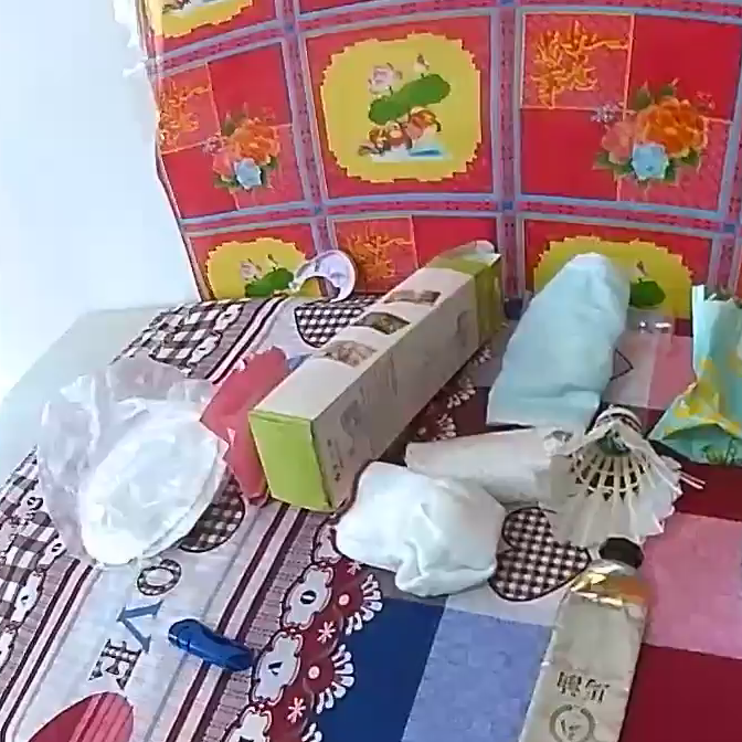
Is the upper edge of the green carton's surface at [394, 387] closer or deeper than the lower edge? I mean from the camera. closer
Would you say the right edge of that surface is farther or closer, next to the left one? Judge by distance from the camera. farther
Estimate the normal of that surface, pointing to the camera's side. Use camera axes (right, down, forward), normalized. [0.82, 0.09, -0.56]
